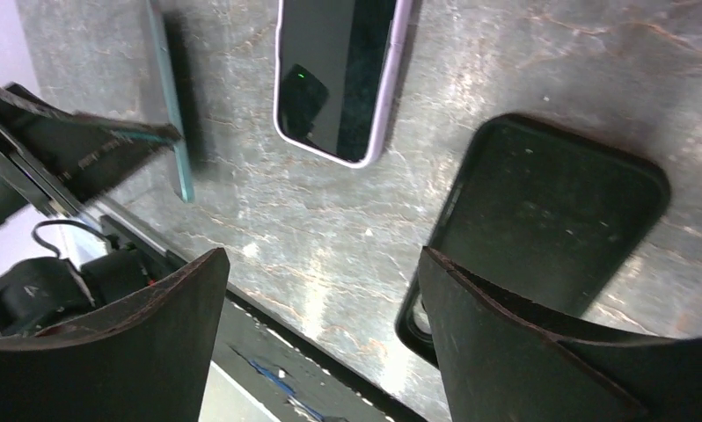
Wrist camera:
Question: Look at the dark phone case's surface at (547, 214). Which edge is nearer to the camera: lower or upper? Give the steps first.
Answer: Normal (right, down, forward): (-0.56, 0.34, -0.76)
Result: upper

